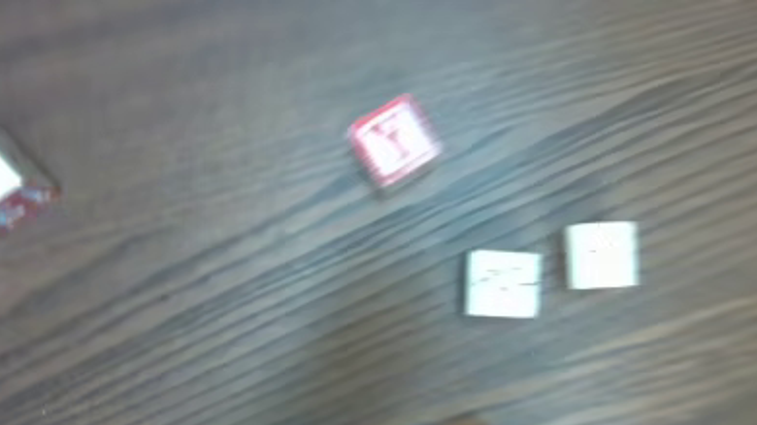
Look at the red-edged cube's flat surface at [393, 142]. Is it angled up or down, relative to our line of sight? Up.
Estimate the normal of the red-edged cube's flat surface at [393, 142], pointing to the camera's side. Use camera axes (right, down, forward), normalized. [-0.01, -0.09, -1.00]
